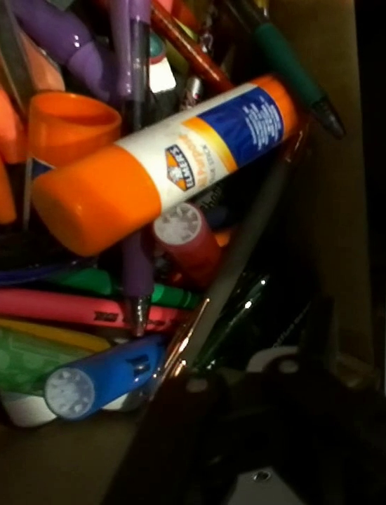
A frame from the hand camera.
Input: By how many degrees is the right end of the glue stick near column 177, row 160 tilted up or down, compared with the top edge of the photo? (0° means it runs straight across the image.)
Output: 28° up
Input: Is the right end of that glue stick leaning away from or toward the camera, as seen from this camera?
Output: away from the camera
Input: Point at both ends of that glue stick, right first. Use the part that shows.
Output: column 292, row 99 and column 49, row 230
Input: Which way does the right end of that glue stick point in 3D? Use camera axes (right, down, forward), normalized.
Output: x=0.74, y=-0.55, z=0.40
